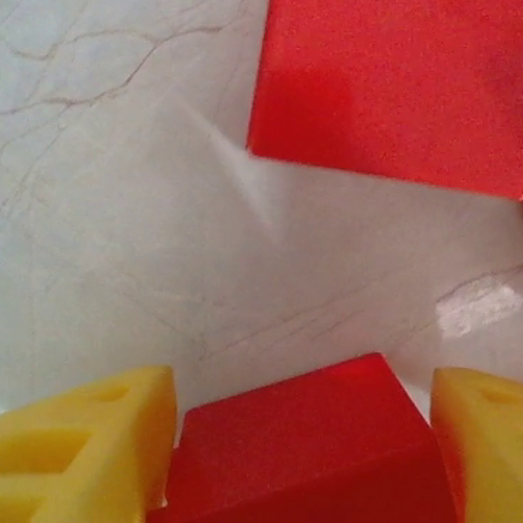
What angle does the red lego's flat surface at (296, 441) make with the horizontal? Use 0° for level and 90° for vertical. 84°
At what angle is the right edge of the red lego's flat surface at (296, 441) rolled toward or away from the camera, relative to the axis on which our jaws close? 12° toward
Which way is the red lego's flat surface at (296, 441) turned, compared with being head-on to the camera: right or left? left
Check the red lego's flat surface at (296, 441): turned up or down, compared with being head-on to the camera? up
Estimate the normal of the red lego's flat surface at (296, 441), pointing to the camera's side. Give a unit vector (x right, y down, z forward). [-0.23, -0.93, -0.30]
